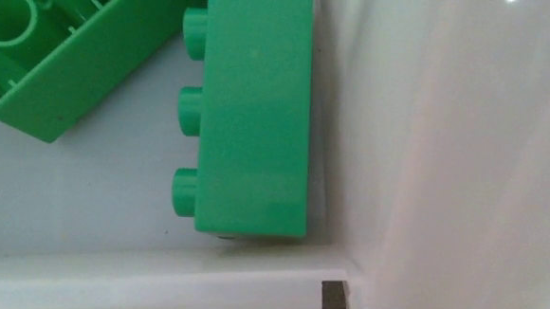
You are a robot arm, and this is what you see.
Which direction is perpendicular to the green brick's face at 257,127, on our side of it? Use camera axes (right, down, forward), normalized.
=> (-0.04, -0.25, -0.97)
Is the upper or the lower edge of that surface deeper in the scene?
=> the upper edge
